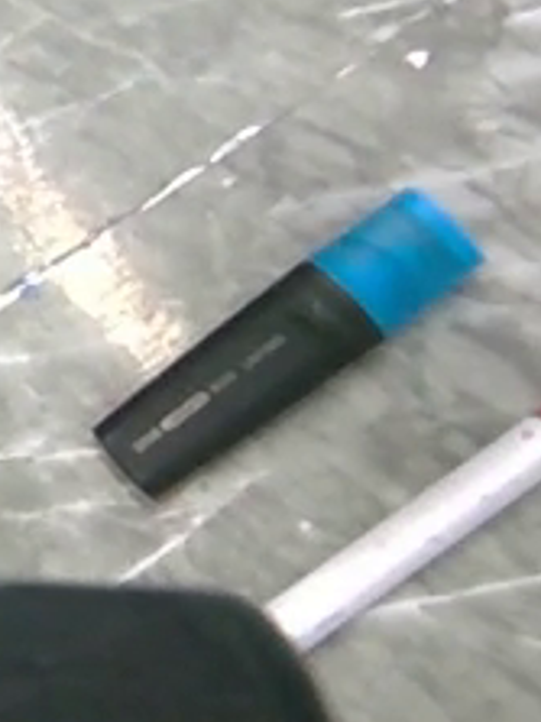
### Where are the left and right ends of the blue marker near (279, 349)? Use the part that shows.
(122, 469) and (450, 217)

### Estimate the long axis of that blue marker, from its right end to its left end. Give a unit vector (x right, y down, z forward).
[-0.74, 0.65, -0.17]

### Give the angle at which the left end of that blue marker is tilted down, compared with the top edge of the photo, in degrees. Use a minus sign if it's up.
38

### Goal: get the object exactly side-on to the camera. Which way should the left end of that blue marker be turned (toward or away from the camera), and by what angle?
turn it 10° away from the camera

